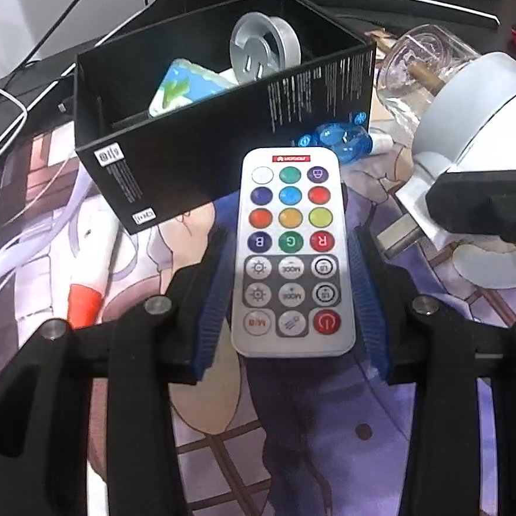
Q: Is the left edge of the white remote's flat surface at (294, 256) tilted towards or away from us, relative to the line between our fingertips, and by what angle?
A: Away from us by 2 deg.
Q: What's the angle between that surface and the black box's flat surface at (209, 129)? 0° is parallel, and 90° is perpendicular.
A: 82 deg.
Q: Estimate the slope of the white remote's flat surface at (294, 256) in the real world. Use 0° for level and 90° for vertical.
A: 8 deg.
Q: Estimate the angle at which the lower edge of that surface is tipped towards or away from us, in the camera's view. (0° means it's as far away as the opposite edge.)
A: Towards us by 20 deg.
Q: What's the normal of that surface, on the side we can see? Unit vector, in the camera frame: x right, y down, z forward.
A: x=-0.10, y=-0.34, z=-0.93
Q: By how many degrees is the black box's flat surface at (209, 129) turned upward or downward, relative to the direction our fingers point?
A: Downward by 27 deg.
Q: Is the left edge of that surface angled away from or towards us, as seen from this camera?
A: Towards us.
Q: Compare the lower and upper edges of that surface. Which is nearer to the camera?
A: The upper edge.
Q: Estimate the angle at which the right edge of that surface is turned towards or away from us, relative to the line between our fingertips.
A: Away from us by 28 deg.
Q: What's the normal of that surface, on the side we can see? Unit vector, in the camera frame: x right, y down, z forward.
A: x=0.42, y=0.77, z=-0.47
